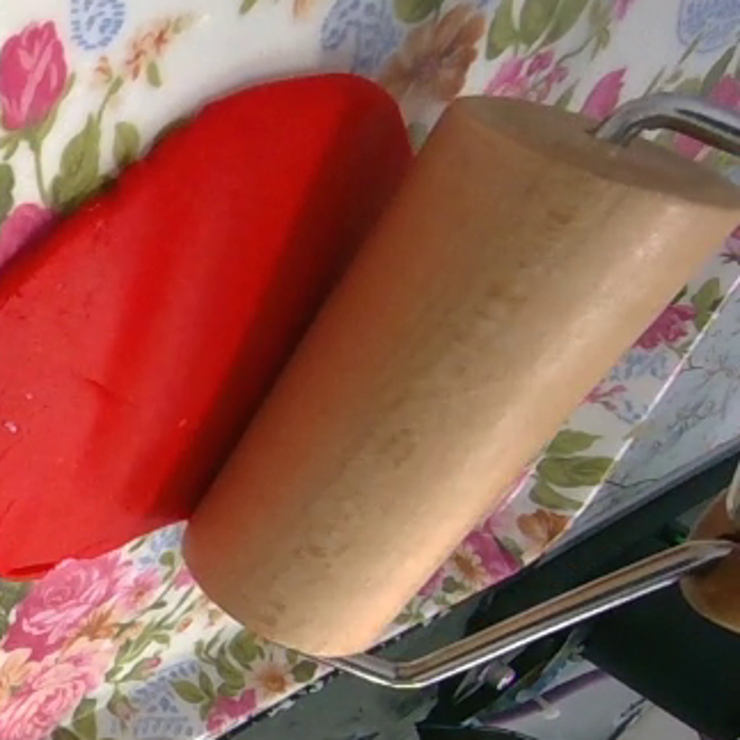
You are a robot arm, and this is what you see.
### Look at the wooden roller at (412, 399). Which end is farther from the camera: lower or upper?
The lower end.

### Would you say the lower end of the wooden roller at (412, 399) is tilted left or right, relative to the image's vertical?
Left.

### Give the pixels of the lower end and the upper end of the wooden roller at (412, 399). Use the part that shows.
(247, 626) and (611, 127)

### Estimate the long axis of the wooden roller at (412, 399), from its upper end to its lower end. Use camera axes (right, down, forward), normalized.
x=-0.47, y=0.81, z=0.36

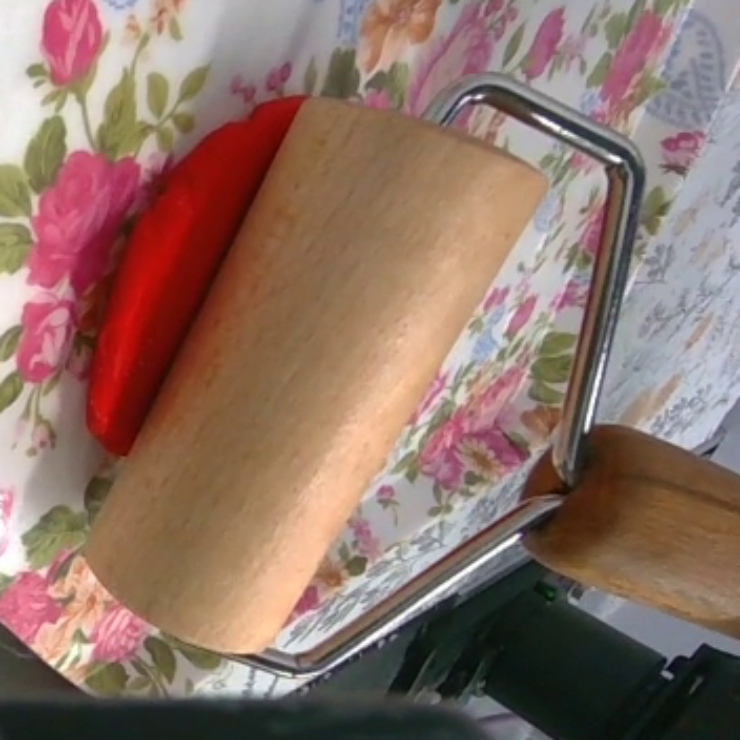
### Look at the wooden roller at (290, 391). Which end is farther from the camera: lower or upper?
The lower end.

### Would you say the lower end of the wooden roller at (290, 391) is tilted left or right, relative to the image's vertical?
Left.

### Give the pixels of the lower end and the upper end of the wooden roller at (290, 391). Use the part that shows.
(161, 628) and (433, 125)

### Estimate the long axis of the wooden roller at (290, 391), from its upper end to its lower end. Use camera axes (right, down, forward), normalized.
x=-0.44, y=0.88, z=0.16

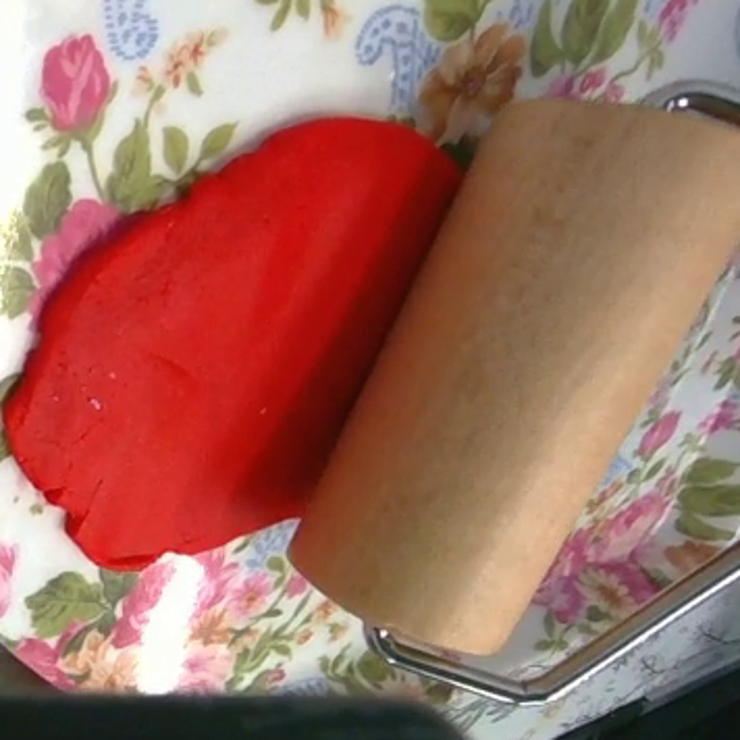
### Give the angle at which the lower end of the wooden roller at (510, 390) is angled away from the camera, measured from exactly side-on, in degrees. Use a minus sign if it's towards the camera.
7

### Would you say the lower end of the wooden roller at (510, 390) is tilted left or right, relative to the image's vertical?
Left.

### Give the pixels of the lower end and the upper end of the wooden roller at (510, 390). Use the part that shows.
(393, 634) and (647, 108)

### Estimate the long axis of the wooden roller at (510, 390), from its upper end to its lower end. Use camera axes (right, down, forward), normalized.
x=-0.34, y=0.93, z=0.14

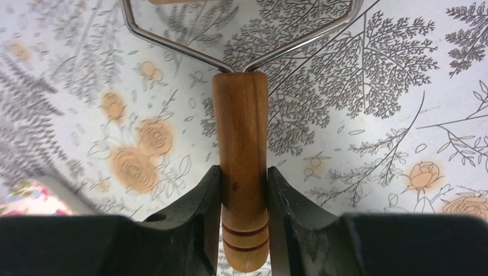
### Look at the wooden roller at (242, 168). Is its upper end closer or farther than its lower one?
Closer.

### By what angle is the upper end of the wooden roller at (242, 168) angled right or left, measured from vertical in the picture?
2 degrees left.

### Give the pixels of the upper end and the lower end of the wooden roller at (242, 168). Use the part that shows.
(240, 73) and (245, 271)

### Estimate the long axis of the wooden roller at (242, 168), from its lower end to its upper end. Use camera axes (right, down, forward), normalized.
x=-0.03, y=-0.97, z=-0.24

